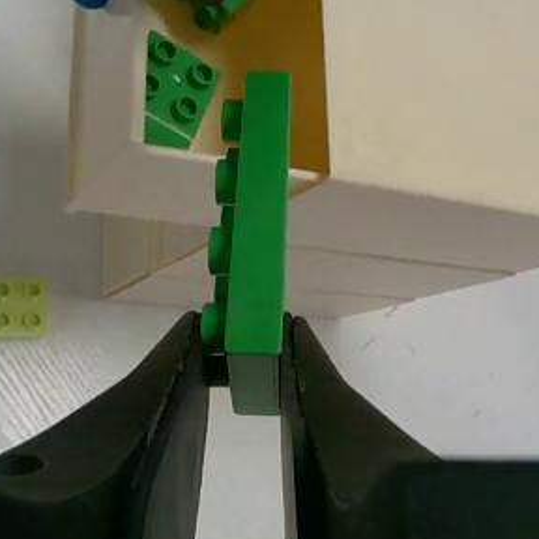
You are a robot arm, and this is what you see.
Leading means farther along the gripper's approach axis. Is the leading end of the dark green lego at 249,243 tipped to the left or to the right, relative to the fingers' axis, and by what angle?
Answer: to the right by 2 deg
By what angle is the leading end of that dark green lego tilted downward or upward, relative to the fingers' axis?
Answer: upward by 12 deg
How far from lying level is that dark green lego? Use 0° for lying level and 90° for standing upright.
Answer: 10 deg
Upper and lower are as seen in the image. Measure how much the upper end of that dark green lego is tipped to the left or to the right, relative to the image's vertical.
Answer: to the right by 4 deg
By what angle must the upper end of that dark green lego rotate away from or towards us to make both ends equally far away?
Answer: turn it towards us by 30 deg
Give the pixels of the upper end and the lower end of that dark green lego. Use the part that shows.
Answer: 261,72 and 238,413
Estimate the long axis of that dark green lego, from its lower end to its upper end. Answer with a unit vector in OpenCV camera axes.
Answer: x=0.05, y=-0.90, z=0.44
